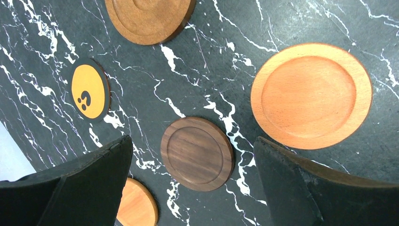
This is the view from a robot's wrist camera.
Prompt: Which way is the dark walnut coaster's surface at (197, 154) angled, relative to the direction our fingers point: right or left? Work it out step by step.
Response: Normal (right, down, forward): [-0.40, 0.23, -0.89]
Fingers: [-0.01, -0.76, 0.65]
Result: left

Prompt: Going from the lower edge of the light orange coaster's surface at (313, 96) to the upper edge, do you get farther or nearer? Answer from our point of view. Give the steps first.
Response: Normal (right, down, forward): [-0.40, 0.22, -0.89]
Result: nearer

